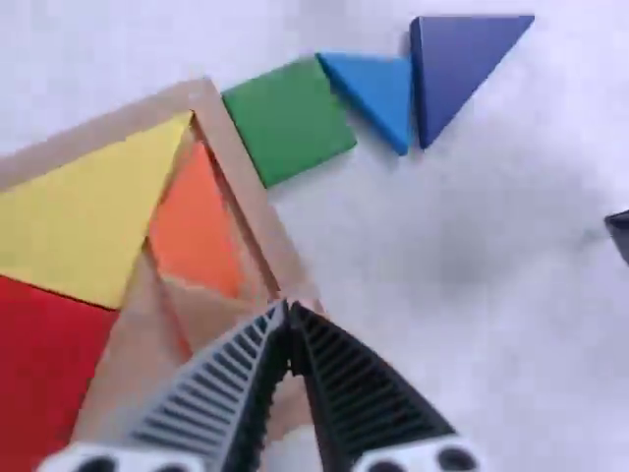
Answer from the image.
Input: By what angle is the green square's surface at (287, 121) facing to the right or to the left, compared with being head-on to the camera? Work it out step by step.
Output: Normal (right, down, forward): [0.11, 0.02, -0.99]
Result: to the right by 3°
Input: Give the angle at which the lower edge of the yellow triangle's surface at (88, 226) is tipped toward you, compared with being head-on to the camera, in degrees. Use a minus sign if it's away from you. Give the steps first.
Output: Normal (right, down, forward): [0.15, 0.00, -0.99]
Result: 1
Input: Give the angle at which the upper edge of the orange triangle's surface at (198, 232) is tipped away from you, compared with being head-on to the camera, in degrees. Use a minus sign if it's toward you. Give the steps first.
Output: Normal (right, down, forward): [0.17, 0.02, -0.99]
Result: -1
